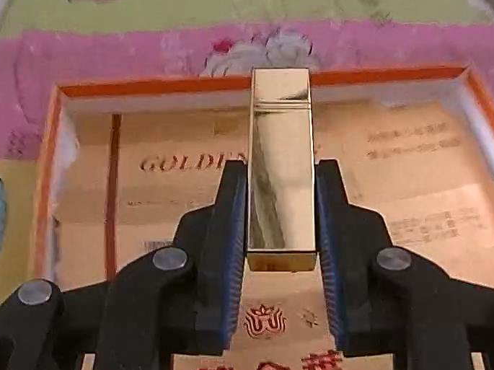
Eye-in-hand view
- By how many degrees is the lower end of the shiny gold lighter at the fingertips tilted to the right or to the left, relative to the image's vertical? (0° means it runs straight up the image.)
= 2 degrees right.
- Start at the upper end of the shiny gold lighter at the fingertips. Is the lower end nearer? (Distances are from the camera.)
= Yes.
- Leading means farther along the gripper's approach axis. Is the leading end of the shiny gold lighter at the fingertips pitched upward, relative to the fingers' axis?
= Yes.
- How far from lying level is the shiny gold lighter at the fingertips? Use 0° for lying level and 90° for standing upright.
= 13 degrees.
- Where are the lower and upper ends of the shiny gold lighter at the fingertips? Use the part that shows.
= (285, 272) and (278, 68)
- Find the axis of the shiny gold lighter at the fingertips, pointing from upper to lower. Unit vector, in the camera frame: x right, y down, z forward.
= (0.00, 0.96, -0.29)
